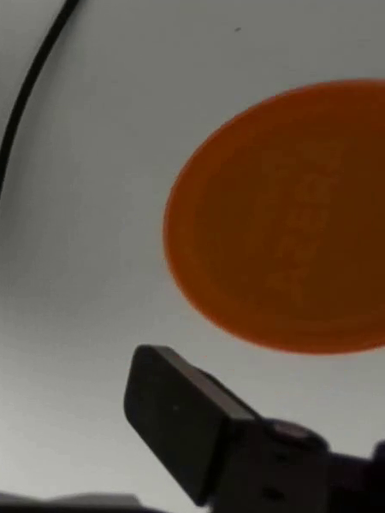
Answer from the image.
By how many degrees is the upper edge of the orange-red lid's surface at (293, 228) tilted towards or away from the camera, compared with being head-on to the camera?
4 degrees towards the camera
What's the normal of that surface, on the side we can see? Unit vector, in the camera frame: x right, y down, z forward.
(-0.14, 0.11, -0.98)
